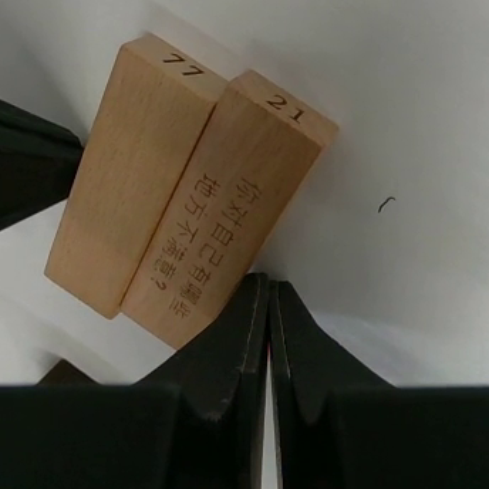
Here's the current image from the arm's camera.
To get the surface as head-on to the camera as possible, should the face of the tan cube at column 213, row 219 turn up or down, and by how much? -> Turn it 28 degrees up
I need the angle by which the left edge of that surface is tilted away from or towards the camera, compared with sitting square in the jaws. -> 19 degrees away
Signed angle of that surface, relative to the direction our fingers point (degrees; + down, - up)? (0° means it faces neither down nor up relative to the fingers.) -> -23
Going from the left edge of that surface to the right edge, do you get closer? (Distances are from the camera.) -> Yes
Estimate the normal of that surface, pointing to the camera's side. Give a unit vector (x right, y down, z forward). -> (-0.36, 0.46, -0.81)
